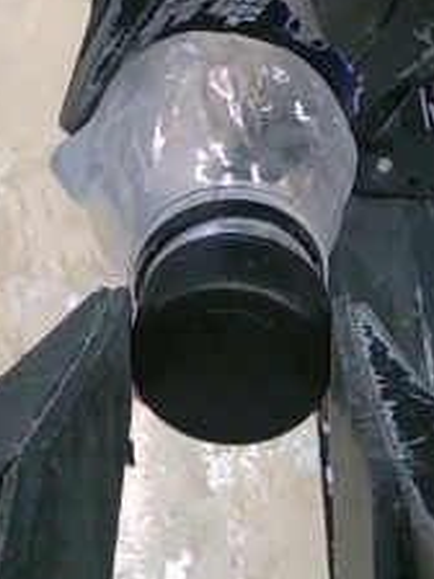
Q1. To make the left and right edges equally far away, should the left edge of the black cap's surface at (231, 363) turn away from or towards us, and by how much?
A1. turn it 4° towards us

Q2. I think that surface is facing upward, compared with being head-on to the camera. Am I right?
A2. nope

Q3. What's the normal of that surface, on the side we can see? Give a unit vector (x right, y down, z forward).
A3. (-0.07, 0.47, -0.88)

